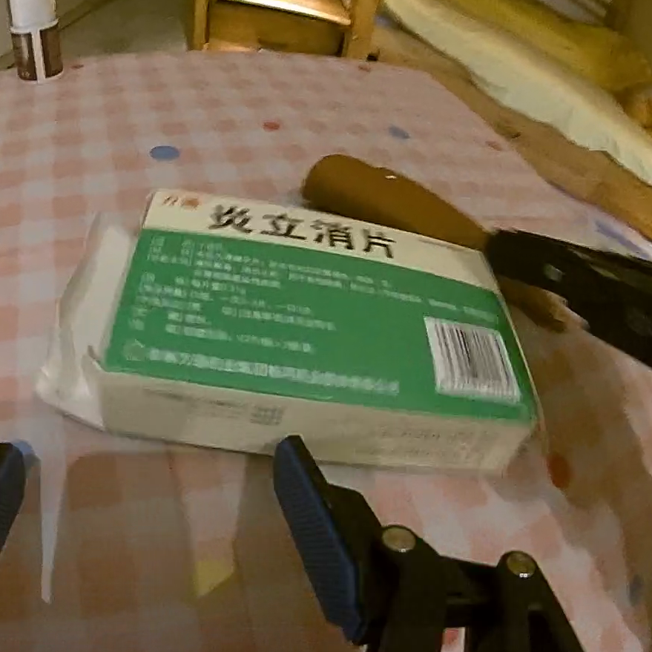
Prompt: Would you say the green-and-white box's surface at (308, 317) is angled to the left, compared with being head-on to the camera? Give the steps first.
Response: Normal (right, down, forward): x=0.30, y=-0.61, z=-0.73
Result: No

